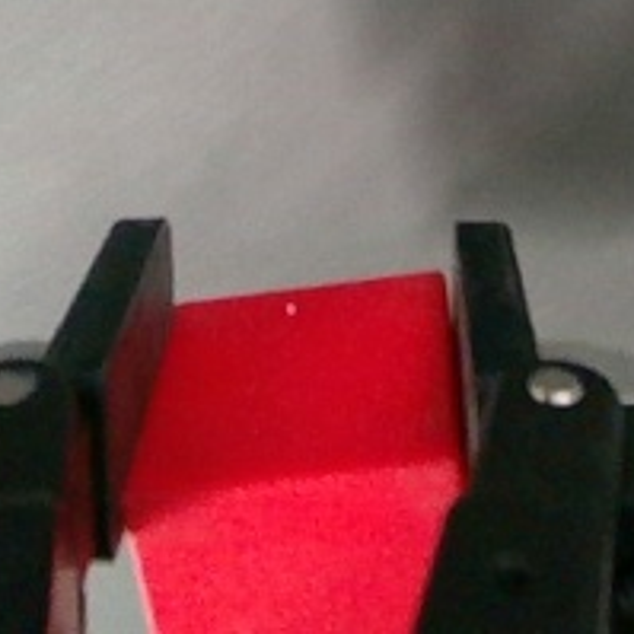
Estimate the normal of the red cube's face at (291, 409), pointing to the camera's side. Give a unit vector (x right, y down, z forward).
[-0.09, -0.74, -0.67]
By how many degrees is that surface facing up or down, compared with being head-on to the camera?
44 degrees up
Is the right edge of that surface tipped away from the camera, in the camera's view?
No
